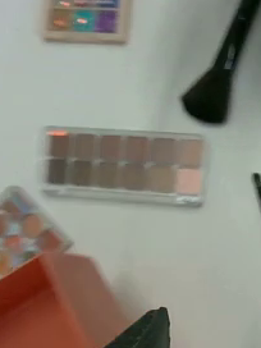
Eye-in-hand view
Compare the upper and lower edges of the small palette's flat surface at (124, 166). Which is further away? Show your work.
Normal (right, down, forward): x=-0.37, y=-0.15, z=-0.92
Result: upper

